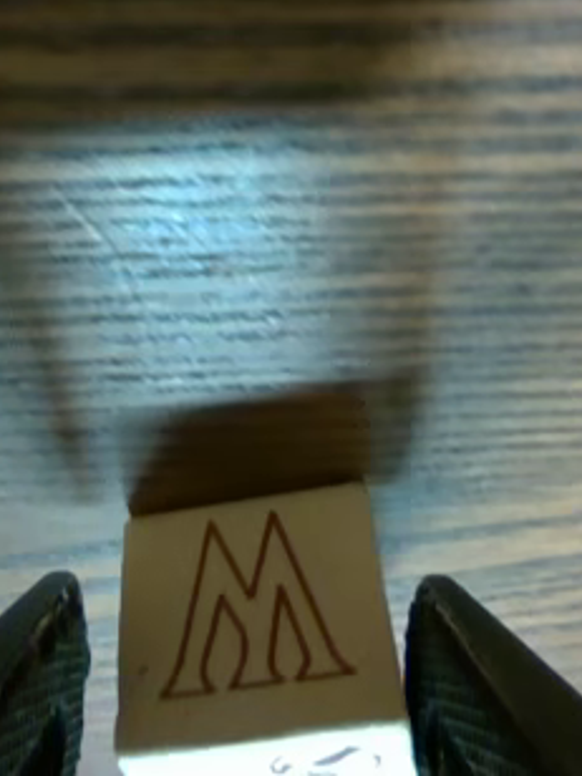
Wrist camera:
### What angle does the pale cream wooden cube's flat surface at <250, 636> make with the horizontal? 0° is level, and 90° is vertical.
85°

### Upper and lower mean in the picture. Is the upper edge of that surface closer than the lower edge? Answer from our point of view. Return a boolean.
false

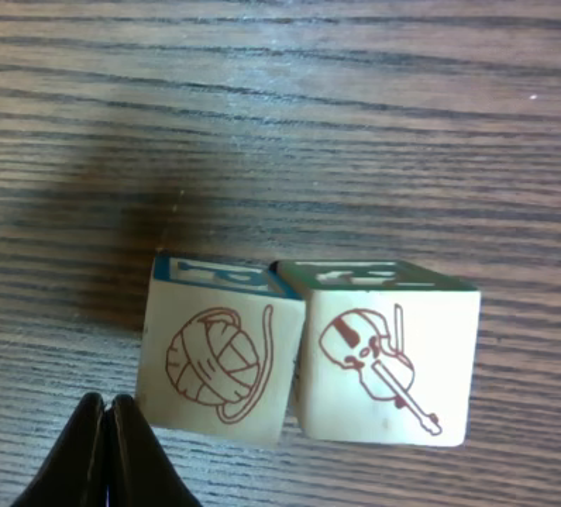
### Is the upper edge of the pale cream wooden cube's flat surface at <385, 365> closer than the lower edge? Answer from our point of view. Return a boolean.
true

